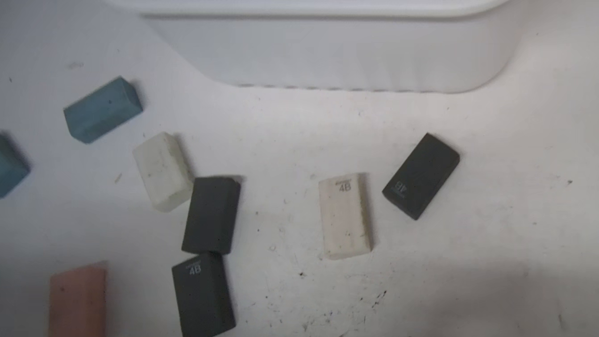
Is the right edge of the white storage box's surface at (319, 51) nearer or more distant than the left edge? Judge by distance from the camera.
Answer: Nearer
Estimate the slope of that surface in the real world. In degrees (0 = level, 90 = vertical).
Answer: 81°
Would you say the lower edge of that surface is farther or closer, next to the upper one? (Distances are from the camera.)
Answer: Farther
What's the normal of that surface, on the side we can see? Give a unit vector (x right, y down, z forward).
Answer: x=-0.15, y=0.95, z=-0.27
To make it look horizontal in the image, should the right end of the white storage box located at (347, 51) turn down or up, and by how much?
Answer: Turn it 2° up
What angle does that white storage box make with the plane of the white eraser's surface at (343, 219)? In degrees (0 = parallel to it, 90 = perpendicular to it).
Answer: 1°
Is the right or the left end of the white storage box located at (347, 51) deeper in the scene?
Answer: The left end
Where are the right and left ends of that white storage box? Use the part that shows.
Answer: (519, 56) and (126, 46)
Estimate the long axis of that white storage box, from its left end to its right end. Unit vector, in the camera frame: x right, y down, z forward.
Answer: x=0.89, y=0.00, z=-0.46
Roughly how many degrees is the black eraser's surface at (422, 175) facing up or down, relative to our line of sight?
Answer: 27° up
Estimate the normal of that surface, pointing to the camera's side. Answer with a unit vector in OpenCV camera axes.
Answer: x=-0.39, y=-0.45, z=-0.81
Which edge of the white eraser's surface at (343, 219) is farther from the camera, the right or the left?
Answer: The left edge
